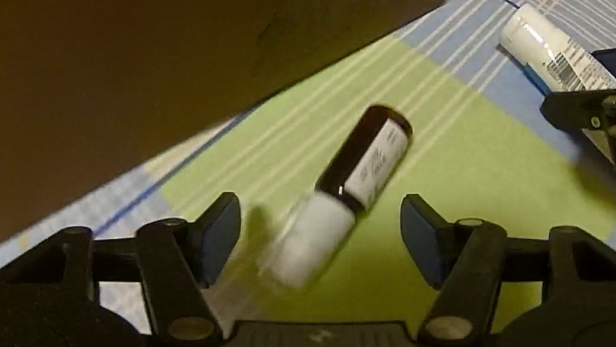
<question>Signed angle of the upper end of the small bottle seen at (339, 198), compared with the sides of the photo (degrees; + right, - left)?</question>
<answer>34</answer>
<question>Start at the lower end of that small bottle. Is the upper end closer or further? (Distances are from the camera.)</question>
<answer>Further</answer>
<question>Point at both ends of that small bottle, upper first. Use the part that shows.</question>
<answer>(396, 111) and (279, 283)</answer>
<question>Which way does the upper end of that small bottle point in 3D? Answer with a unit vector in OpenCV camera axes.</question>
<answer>[0.57, -0.80, 0.17]</answer>
